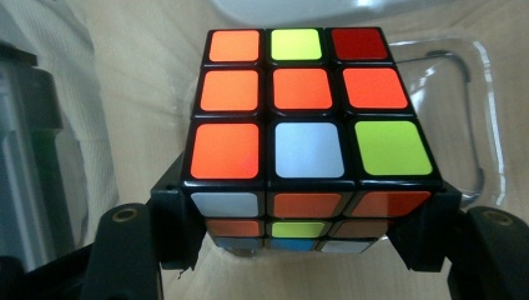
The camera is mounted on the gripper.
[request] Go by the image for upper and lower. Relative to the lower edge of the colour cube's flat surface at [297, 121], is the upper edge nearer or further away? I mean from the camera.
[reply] further away
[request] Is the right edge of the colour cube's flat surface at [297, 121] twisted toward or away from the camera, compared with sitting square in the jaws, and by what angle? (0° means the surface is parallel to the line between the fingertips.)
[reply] toward by 2 deg
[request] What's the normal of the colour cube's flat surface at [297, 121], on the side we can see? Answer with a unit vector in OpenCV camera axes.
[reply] (-0.02, -0.49, -0.87)
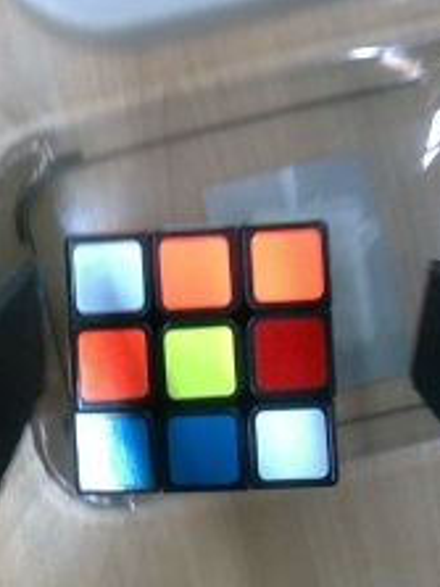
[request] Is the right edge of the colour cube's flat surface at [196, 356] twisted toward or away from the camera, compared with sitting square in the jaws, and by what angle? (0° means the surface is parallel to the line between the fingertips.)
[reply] toward by 3 deg
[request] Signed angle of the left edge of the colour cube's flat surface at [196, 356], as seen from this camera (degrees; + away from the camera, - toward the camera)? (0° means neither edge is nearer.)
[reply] 0
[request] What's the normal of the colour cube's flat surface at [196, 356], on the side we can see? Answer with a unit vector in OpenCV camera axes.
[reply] (0.04, 0.00, -1.00)
